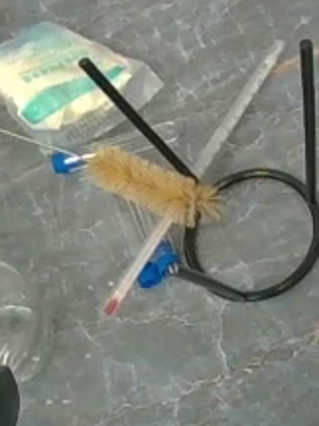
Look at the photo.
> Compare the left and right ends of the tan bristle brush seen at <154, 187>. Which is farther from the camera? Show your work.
Ends: right <219, 213>; left <87, 160>
Axis, left to right (right, down, forward): (0.77, 0.32, -0.56)
Result: Left.
